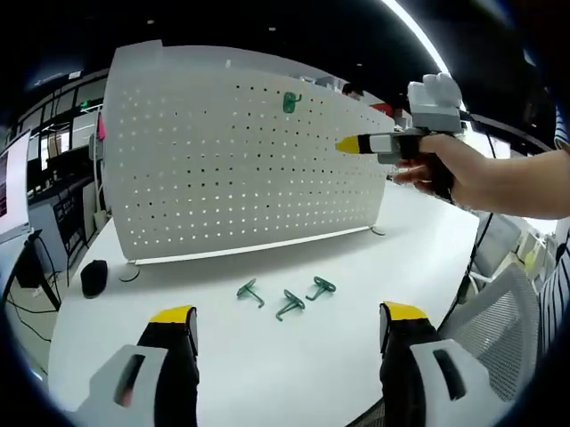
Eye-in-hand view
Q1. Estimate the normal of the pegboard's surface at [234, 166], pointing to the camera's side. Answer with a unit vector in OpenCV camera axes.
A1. [0.44, 0.36, -0.82]

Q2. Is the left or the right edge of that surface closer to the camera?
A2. left

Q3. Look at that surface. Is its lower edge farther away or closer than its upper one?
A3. farther away

